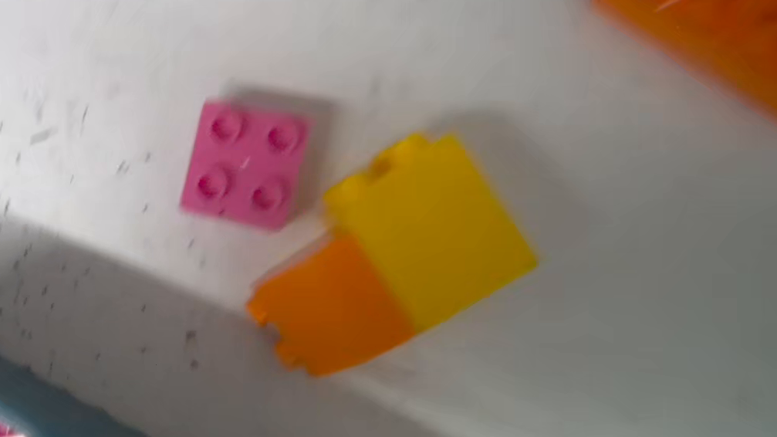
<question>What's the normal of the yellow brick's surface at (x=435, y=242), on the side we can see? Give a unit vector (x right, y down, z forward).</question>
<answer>(0.25, -0.04, -0.97)</answer>
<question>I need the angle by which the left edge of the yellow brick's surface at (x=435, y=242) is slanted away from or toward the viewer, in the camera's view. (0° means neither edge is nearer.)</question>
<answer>toward by 18 degrees</answer>
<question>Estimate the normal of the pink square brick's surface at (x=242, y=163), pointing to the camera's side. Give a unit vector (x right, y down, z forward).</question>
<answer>(0.26, 0.01, -0.97)</answer>
